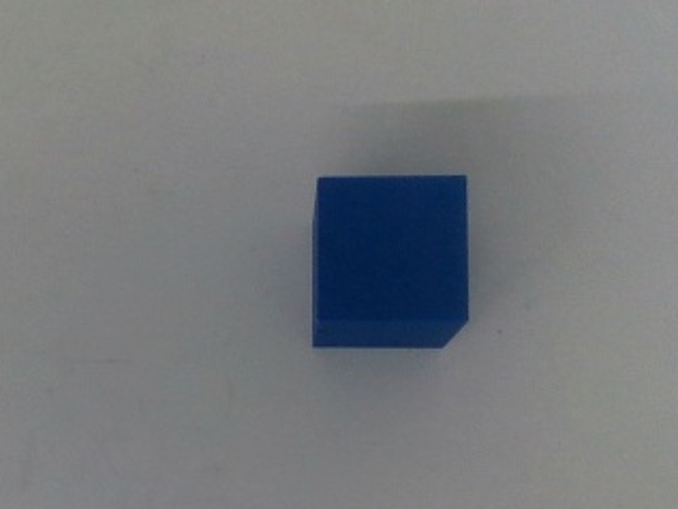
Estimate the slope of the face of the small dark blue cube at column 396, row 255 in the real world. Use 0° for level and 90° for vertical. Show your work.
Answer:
Normal (right, down, forward): (0.05, -0.30, -0.95)
Up: (0.06, -0.30, -0.95)
Result: 1 deg
